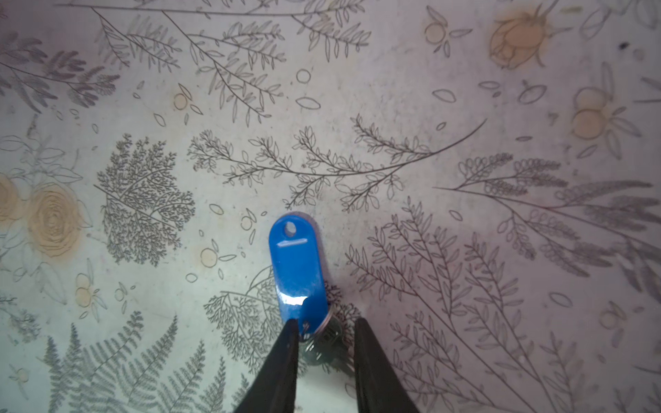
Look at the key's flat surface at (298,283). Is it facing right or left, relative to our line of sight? Left.
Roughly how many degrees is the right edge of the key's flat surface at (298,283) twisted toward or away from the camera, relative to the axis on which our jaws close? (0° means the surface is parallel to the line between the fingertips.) 11 degrees toward the camera.
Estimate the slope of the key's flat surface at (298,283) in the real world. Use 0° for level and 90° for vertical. 1 degree.
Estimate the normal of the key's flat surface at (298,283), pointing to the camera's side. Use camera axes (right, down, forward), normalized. [-0.16, 0.04, -0.99]
